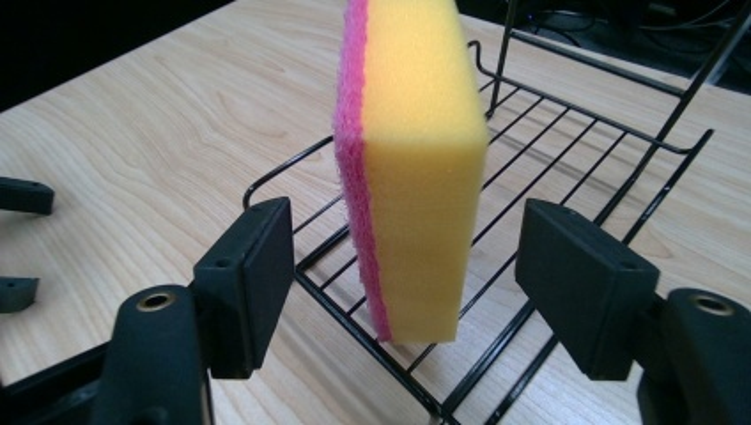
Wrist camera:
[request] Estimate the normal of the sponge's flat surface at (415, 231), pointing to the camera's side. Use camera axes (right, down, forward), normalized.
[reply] (-0.06, 0.79, -0.61)
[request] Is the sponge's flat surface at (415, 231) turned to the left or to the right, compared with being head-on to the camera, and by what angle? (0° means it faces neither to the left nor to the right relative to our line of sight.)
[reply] 0 degrees
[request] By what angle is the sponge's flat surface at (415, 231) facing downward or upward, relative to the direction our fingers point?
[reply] Downward by 35 degrees
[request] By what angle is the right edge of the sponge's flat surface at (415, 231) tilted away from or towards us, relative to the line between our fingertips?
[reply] Towards us by 3 degrees
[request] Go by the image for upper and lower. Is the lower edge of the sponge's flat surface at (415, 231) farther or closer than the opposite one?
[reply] Farther
